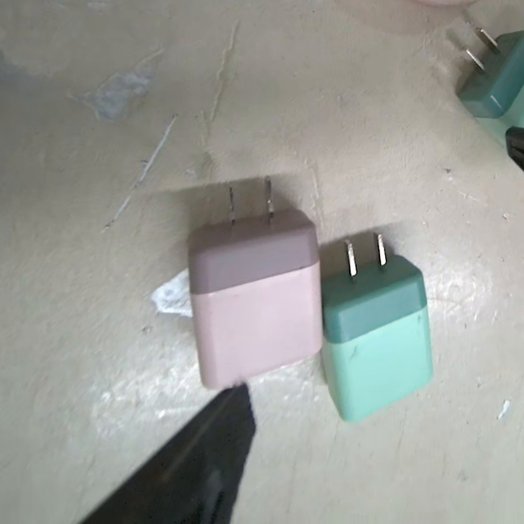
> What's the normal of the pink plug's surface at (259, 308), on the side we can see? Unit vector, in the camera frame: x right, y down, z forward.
(0.16, 0.33, -0.93)
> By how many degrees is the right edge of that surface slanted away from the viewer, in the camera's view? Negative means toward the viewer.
11
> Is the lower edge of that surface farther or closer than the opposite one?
Farther
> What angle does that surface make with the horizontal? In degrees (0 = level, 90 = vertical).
3°
